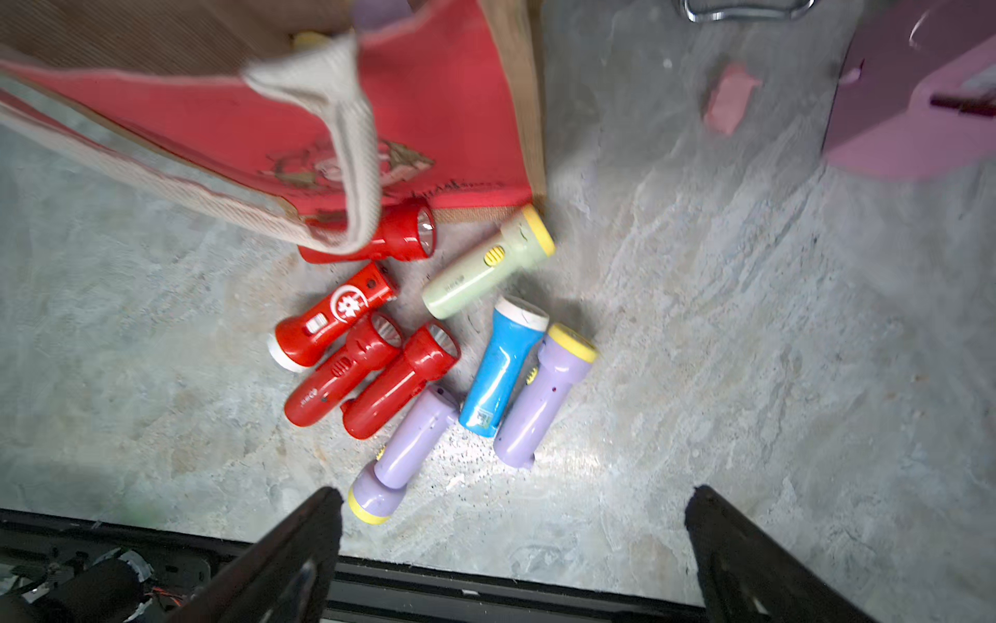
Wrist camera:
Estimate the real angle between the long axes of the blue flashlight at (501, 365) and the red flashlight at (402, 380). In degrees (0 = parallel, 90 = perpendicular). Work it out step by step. Ends: upper (526, 301); lower (475, 433)
Axis, lower to upper (right, down, forward): (0.36, -0.90, -0.24)
Other ends: right (449, 333); left (348, 433)
Other axis, left to right: (0.73, -0.66, -0.16)
Result: 26°.
